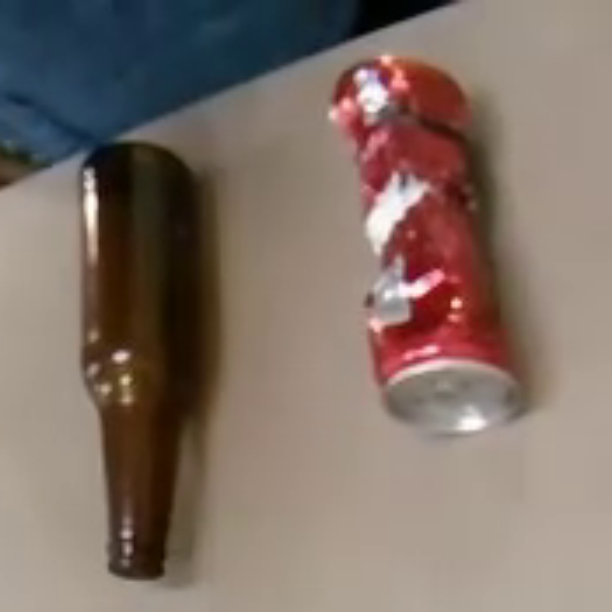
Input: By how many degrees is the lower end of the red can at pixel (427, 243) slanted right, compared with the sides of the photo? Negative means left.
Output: 8
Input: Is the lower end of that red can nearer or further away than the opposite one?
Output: Nearer
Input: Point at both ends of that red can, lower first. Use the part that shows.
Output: (447, 431) and (393, 56)
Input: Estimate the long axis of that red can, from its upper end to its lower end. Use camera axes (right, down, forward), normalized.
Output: (0.02, 0.90, -0.44)
